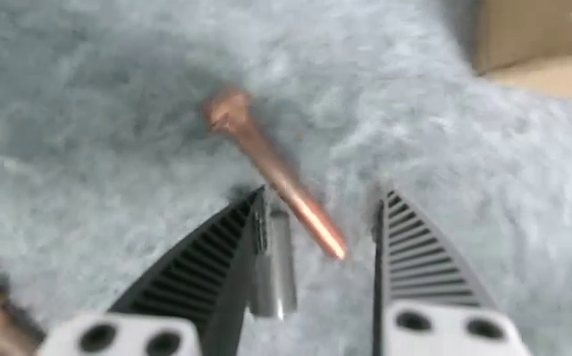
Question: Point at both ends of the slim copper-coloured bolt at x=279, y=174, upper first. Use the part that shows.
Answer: x=214, y=95 and x=345, y=256

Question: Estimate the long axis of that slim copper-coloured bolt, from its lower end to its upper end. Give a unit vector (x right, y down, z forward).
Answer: [-0.61, -0.75, -0.23]

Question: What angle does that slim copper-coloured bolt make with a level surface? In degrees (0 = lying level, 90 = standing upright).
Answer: 4 deg

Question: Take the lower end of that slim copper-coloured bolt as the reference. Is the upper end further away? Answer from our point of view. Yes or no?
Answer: No

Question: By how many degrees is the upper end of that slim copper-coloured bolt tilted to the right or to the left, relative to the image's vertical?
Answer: 39 deg to the left

